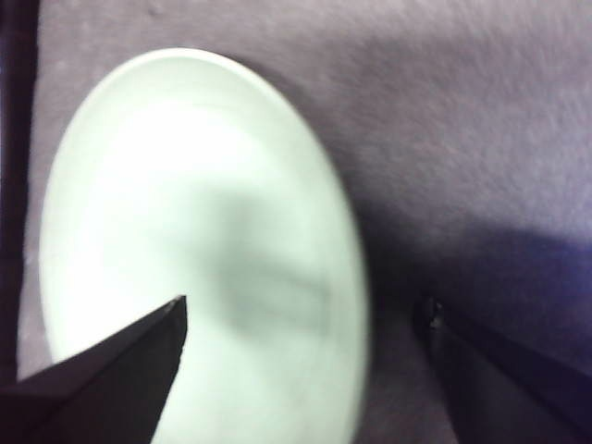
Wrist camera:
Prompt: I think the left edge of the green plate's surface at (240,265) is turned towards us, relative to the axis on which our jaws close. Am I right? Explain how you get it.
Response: Normal (right, down, forward): [-0.59, 0.10, -0.80]
Line between the fingertips: [1.00, -0.01, -0.02]
Result: no

